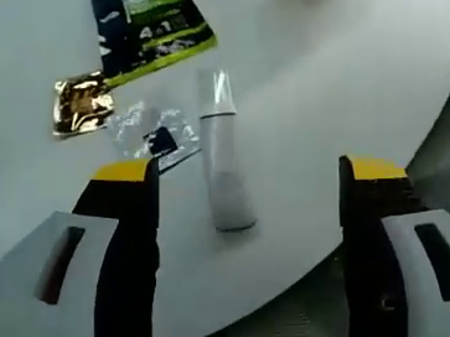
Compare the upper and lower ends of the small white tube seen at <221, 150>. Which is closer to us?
lower
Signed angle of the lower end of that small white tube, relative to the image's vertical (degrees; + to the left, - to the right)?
-7
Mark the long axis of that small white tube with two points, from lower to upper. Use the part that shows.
<232, 230> and <212, 69>
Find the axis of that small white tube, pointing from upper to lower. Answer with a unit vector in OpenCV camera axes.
[0.12, 0.96, -0.26]
